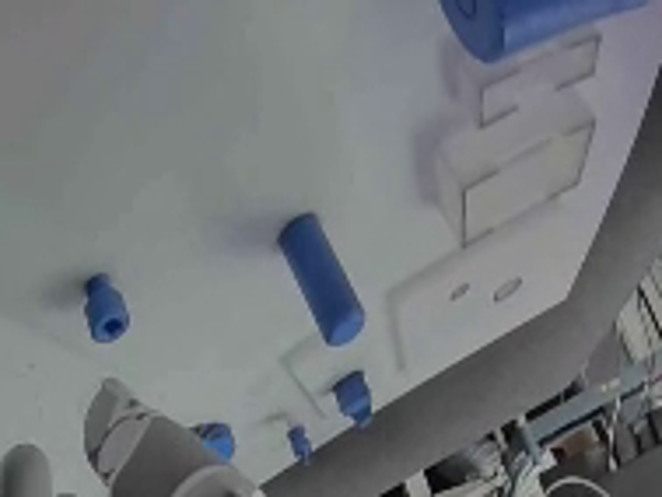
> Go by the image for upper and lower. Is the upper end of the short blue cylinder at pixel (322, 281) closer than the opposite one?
no
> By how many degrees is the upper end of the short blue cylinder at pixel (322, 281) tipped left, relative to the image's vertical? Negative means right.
27
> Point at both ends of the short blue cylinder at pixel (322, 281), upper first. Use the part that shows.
(291, 222) and (351, 340)
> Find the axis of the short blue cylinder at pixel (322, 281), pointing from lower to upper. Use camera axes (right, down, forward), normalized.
x=-0.46, y=-0.72, z=0.52
